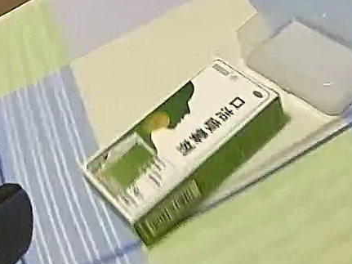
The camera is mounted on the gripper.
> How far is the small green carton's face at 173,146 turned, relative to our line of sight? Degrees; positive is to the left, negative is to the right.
19
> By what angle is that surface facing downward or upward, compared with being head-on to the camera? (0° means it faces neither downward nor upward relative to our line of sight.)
upward by 36°
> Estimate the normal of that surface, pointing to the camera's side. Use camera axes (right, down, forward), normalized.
x=-0.26, y=-0.59, z=-0.77
